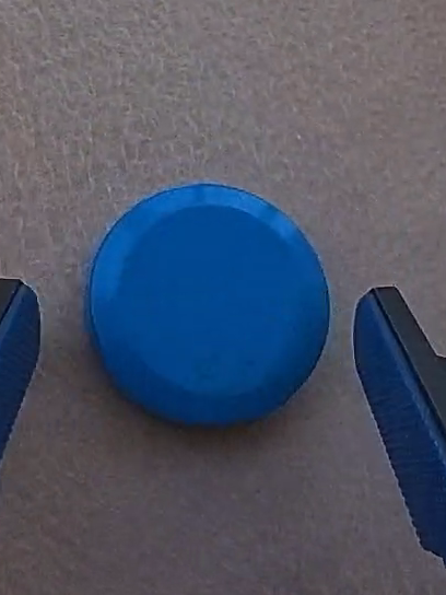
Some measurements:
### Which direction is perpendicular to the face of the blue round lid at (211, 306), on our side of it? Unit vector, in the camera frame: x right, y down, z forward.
(0.28, -0.20, -0.94)

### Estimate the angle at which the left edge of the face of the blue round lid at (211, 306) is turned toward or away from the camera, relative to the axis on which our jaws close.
13 degrees toward the camera

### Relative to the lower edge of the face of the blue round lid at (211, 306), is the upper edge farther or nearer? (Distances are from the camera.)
Farther

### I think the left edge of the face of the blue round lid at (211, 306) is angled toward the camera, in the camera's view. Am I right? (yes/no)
Yes

